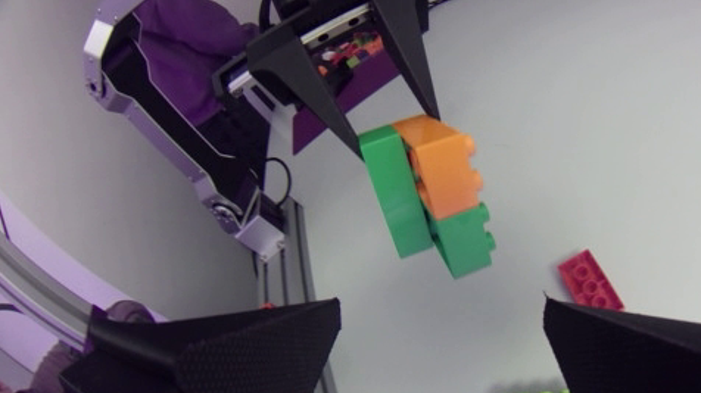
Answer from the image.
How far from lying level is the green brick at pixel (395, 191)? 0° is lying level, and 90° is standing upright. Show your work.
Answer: Ends: upper (375, 129); lower (417, 252)
Axis, lower to upper (right, down, forward): (-0.36, -0.90, -0.26)
Up: (-0.61, -0.57, -0.54)
Result: 61°
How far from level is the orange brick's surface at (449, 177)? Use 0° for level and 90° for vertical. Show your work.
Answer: Normal (right, down, forward): (0.05, 0.36, -0.93)
Up: (-0.61, -0.57, -0.54)
Result: 75°
